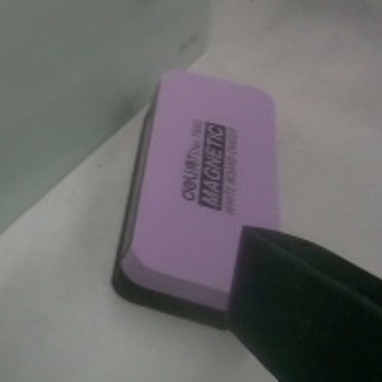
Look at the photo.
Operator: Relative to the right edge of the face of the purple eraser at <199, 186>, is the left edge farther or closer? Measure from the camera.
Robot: closer
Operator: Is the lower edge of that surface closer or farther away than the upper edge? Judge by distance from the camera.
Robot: closer
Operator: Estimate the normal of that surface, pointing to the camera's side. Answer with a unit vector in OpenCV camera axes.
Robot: (0.36, -0.60, -0.71)
